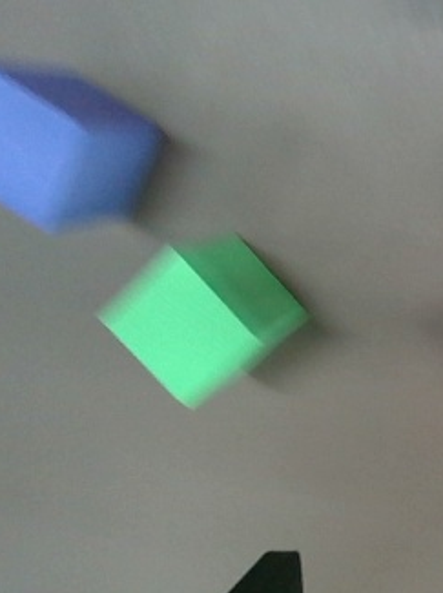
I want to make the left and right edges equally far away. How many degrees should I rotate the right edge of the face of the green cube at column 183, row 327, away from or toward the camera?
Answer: Turn it away from the camera by 32 degrees.
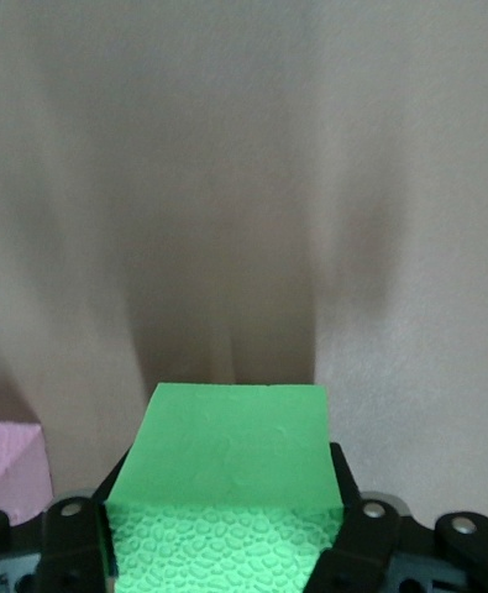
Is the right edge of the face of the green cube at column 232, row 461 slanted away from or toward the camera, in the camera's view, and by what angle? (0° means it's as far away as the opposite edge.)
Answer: Toward by 3 degrees.
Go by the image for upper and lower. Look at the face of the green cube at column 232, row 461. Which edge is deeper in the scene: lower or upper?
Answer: Upper.
